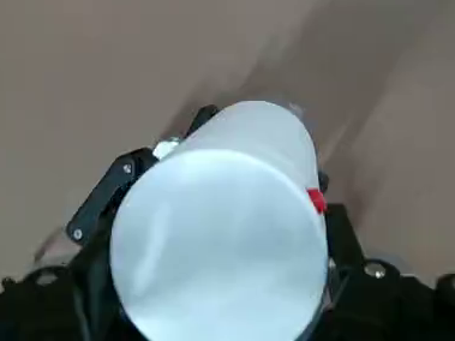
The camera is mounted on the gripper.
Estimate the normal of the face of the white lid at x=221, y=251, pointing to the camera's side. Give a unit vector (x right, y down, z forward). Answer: (-0.15, 0.28, -0.95)
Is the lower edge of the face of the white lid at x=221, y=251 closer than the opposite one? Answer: Nope.
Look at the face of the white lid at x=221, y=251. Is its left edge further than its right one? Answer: Yep.
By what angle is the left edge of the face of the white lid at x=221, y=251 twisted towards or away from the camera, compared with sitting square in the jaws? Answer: 5° away.
